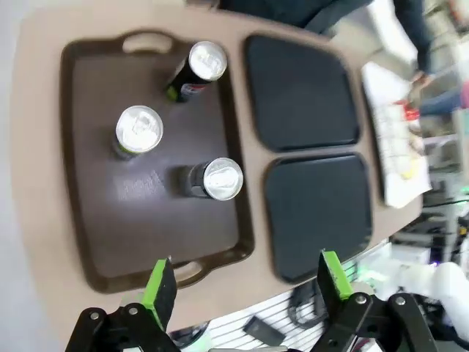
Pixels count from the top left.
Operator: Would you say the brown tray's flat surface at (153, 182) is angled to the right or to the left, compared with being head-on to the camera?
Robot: To the right.
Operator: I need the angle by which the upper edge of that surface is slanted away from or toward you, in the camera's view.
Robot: 1 degree away from me.
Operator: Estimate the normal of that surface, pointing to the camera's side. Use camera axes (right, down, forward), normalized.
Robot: [0.47, -0.04, -0.88]
